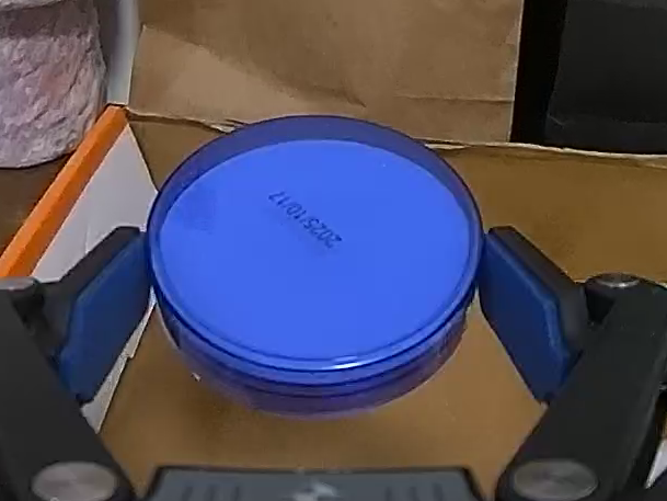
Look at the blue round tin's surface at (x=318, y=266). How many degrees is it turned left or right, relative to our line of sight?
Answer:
Left by 3°
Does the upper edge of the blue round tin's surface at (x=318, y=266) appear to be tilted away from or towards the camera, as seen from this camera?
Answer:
Away
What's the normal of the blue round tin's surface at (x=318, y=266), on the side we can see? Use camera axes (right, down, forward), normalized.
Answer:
(-0.03, -0.63, -0.77)
